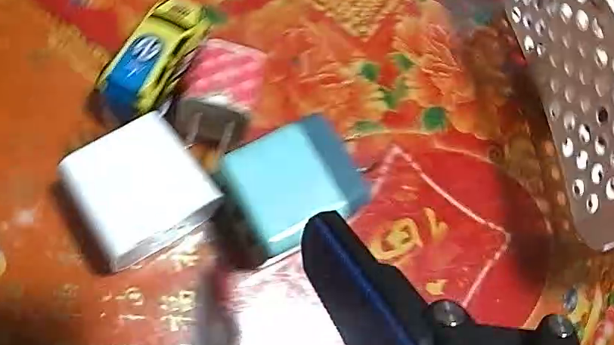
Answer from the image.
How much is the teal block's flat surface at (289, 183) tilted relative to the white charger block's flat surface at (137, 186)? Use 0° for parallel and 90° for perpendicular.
2 deg

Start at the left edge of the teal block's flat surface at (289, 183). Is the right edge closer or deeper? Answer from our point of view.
deeper

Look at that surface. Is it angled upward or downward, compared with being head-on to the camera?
up

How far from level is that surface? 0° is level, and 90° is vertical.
3 deg

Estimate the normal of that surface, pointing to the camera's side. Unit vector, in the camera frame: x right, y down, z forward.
(0.27, -0.39, -0.88)

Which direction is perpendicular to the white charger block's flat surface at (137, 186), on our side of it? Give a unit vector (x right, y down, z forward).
(0.30, -0.39, -0.87)

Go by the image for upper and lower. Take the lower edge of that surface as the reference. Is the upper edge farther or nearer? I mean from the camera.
farther

